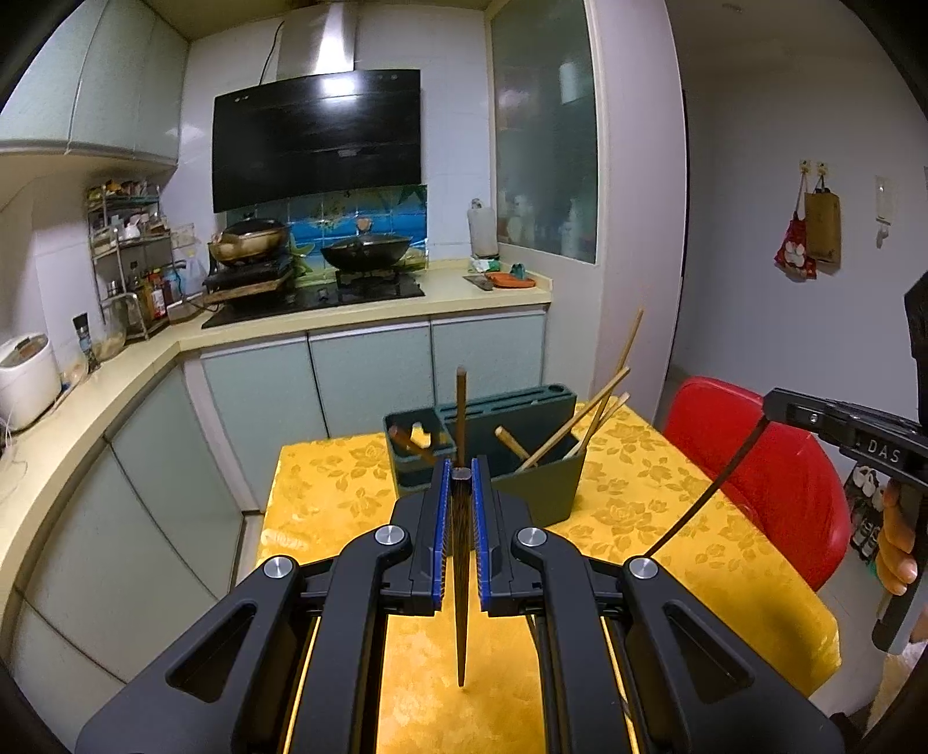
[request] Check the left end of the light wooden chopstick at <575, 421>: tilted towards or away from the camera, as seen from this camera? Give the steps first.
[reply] Ends: left <519, 471>; right <628, 368>
Axis, right to left (right, down, forward): [-0.62, 0.70, 0.36]
Result: Away
